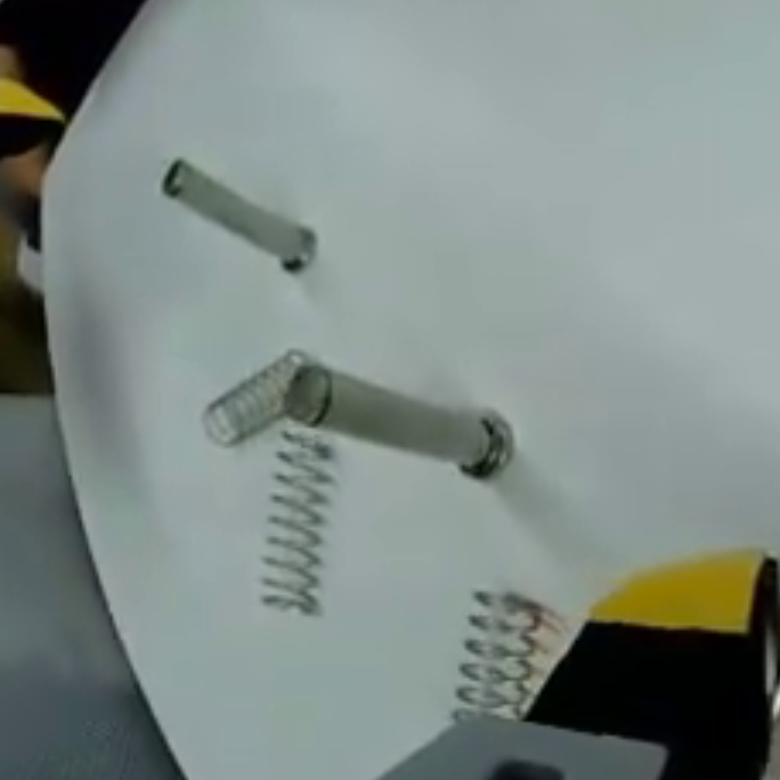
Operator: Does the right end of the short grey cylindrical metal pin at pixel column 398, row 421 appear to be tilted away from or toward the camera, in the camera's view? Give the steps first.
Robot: Ends: right column 512, row 449; left column 286, row 389
Axis, left to right (right, down, forward): x=0.70, y=0.20, z=0.69
Result: Away.
